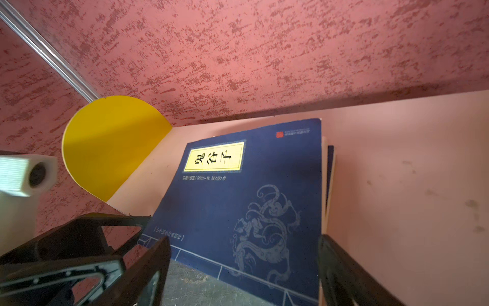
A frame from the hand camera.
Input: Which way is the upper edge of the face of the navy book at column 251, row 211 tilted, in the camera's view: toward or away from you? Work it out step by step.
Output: Normal (right, down, forward): [-0.50, -0.52, -0.69]
Result: away
